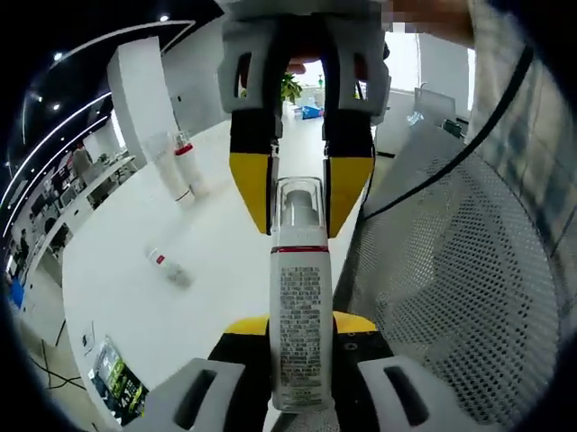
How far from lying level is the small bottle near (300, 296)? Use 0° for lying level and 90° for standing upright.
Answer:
21°
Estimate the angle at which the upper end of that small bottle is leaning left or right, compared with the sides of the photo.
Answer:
left by 1°
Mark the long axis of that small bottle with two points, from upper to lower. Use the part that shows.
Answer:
(298, 177) and (301, 412)
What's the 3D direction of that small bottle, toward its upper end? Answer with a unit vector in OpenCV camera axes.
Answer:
[0.01, -0.88, 0.48]
